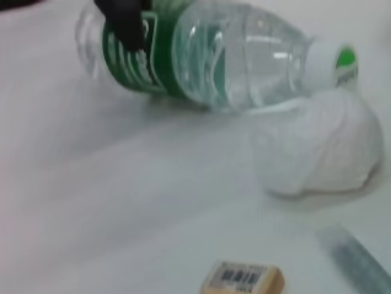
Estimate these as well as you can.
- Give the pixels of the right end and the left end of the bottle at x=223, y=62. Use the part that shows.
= x=357, y=61 and x=77, y=64
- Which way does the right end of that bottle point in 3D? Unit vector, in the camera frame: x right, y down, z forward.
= (0.87, -0.01, -0.49)
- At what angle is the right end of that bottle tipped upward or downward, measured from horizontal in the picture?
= 1° up
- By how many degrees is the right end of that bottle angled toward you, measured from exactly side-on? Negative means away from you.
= 28
